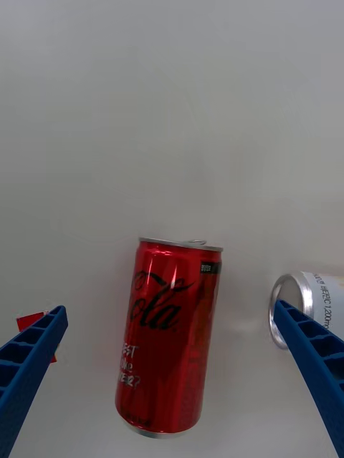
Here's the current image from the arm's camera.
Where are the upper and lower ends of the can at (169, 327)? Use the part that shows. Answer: (184, 237) and (151, 437)
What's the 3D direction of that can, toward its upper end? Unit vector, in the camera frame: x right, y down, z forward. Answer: (0.16, -0.99, 0.04)
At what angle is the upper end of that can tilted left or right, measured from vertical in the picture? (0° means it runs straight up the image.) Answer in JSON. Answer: {"direction": "right", "degrees": 9}
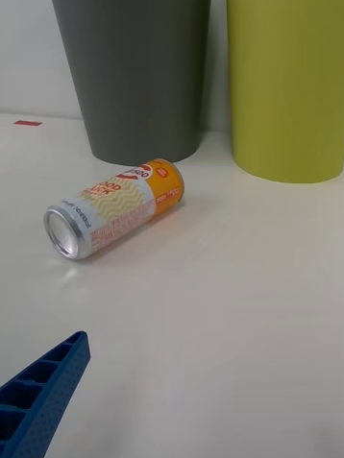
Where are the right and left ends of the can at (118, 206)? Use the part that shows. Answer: (179, 172) and (53, 243)
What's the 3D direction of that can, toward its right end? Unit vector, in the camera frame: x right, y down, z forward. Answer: (0.64, -0.46, 0.62)
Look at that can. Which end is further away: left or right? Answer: Right.
